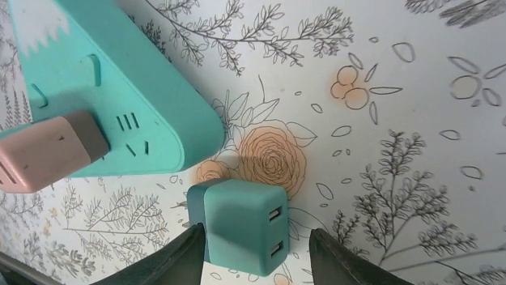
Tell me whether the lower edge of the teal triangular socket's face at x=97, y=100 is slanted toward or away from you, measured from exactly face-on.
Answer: Away
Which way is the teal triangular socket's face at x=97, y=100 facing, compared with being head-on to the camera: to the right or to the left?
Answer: Left
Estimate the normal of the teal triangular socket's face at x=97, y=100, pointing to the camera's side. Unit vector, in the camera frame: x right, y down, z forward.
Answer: (-0.53, 0.32, -0.78)
